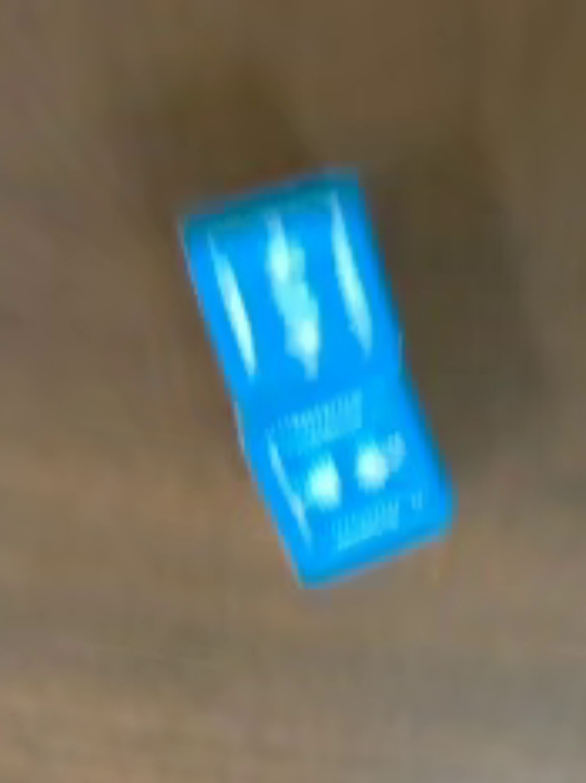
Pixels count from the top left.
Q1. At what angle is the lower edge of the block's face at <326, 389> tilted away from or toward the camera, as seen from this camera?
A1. Away by 2°.

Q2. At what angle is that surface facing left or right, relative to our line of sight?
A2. Right by 6°.

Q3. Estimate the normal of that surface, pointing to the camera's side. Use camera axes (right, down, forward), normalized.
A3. x=0.07, y=0.03, z=-1.00

